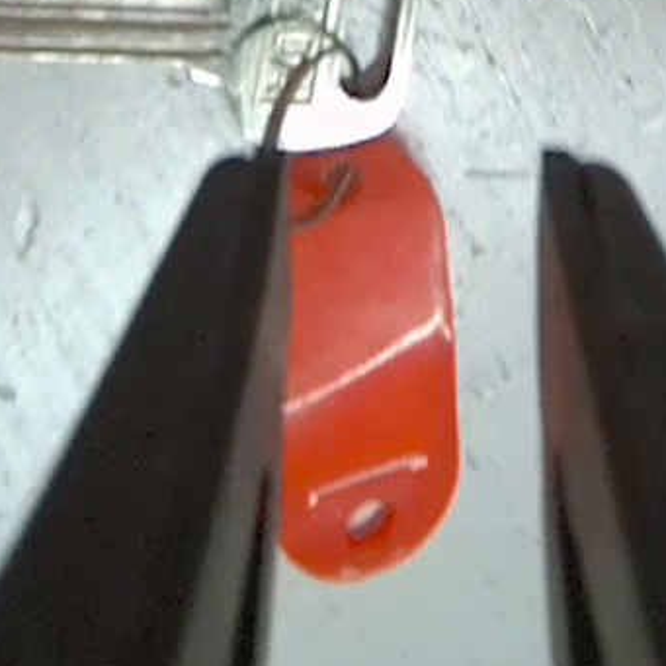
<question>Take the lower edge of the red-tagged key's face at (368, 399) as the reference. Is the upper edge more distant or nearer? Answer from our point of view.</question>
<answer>nearer</answer>
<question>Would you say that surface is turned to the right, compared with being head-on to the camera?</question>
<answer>yes</answer>
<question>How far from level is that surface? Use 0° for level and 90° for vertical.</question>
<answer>3°</answer>
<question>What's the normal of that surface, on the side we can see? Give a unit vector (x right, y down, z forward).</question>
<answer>[0.26, 0.57, -0.78]</answer>
